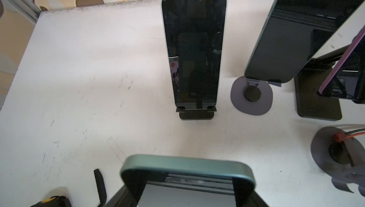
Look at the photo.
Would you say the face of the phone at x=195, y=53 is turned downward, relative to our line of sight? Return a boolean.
True

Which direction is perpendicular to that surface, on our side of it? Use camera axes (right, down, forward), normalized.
x=-0.07, y=0.62, z=-0.78

